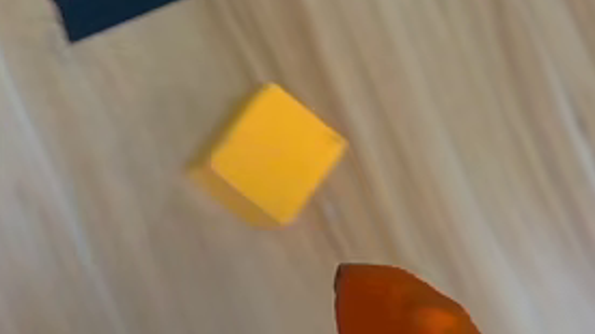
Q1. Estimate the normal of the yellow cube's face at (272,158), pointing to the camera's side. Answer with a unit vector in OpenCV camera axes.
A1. [0.31, -0.11, -0.94]

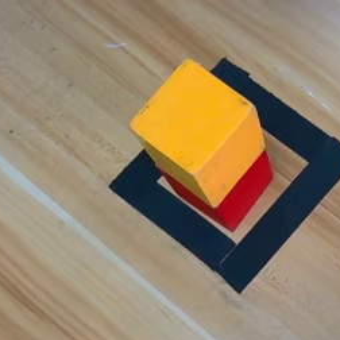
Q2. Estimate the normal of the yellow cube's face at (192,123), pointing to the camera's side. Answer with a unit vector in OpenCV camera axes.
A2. [-0.27, -0.41, -0.87]

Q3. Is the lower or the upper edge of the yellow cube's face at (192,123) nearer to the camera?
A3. the lower edge

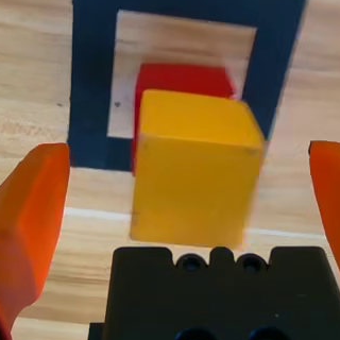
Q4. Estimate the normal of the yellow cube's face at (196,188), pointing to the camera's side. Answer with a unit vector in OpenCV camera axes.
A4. [0.00, 0.50, -0.87]

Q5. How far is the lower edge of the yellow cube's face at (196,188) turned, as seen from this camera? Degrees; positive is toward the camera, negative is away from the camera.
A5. -32

